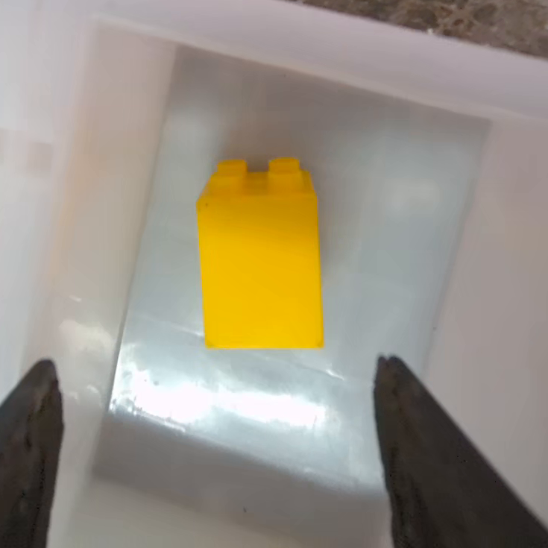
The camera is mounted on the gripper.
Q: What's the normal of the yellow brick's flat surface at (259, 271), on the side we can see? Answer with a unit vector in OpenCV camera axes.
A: (-0.02, 0.36, -0.93)
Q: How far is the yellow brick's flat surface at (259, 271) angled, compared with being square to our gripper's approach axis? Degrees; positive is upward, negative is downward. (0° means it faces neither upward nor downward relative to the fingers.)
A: 23
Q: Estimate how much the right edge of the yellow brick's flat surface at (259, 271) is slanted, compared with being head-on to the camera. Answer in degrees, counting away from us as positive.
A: -3
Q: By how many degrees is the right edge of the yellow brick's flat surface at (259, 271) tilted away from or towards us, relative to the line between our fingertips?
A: Towards us by 8°
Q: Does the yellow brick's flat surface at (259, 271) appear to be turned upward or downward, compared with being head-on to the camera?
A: Downward
